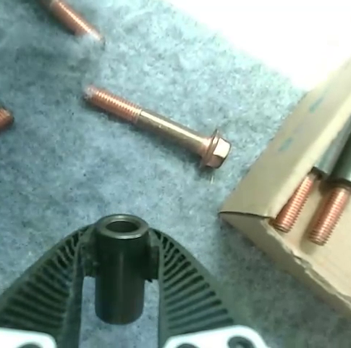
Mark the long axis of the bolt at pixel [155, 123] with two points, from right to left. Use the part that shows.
[227, 156] and [83, 90]
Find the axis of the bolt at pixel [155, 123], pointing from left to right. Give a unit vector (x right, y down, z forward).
x=0.90, y=0.42, z=0.06
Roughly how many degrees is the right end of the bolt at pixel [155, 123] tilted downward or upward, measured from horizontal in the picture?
downward by 25 degrees
